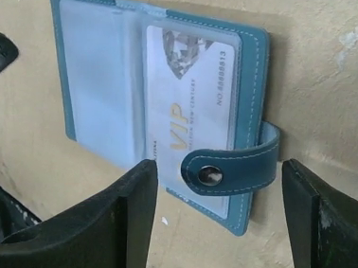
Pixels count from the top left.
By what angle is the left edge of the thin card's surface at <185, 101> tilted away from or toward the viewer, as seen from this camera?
Away by 44 degrees.
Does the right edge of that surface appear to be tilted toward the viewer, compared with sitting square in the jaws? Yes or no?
Yes.
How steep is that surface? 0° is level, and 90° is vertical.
1 degree.
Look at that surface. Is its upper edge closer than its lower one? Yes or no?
Yes.
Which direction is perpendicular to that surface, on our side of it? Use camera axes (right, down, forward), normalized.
x=-0.69, y=0.32, z=-0.65
